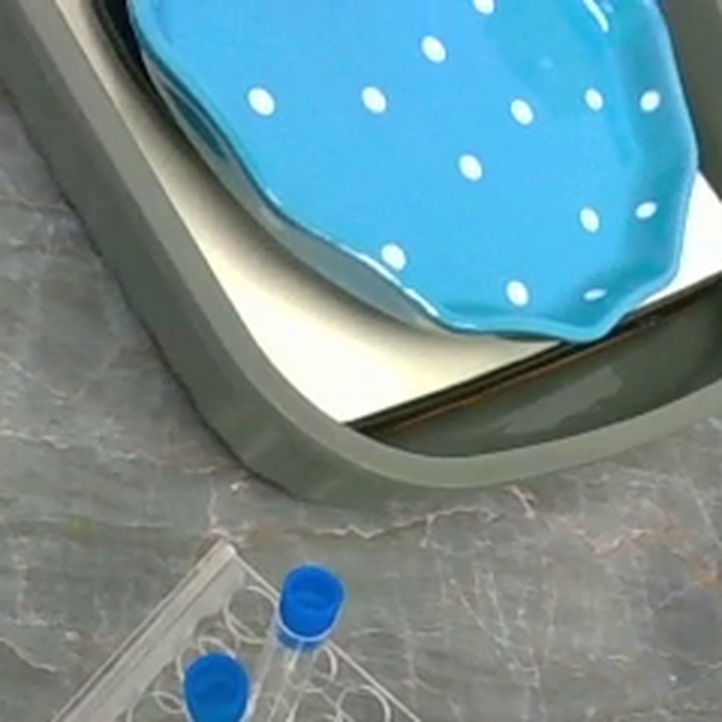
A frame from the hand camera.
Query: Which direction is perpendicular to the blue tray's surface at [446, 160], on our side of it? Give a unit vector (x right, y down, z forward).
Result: x=0.49, y=-0.42, z=-0.76
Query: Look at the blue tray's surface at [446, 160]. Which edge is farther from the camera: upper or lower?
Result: Upper.
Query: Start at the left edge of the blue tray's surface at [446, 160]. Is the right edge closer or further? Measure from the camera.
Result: Further.
